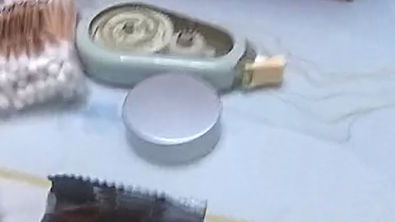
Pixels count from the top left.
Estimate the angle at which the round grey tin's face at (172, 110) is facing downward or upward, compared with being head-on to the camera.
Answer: Upward by 43 degrees.
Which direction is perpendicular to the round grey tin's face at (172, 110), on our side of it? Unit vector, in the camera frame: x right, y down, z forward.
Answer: (0.01, -0.68, -0.73)
